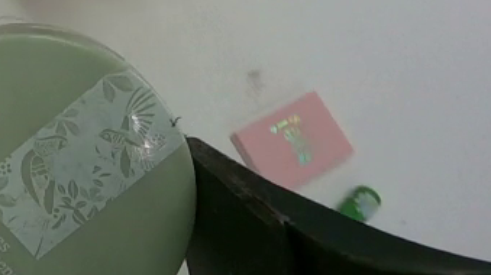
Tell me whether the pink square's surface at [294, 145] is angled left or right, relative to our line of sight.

right

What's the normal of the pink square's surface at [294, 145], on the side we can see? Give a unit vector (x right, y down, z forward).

x=0.44, y=-0.23, z=-0.87

